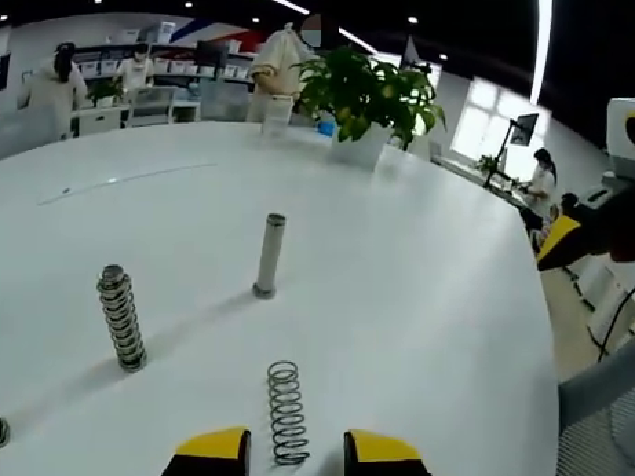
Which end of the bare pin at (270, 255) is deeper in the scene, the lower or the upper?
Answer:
lower
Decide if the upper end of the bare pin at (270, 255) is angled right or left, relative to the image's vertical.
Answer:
right
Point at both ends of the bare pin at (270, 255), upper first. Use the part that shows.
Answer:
(277, 213) and (262, 297)
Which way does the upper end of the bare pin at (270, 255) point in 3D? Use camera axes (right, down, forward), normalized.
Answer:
(0.24, -0.87, -0.43)
